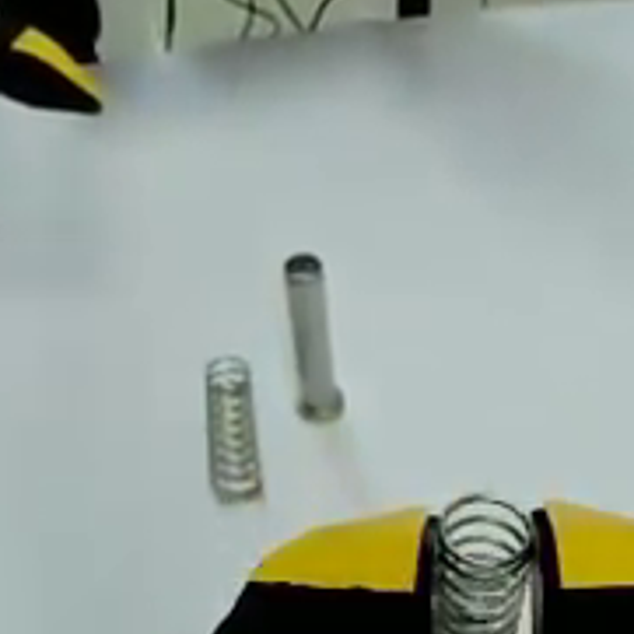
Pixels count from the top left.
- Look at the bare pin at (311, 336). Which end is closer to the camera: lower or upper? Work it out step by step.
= Ends: upper (300, 253); lower (322, 420)
Axis, lower to upper (right, down, forward): [-0.09, -0.78, -0.62]
Result: The upper end
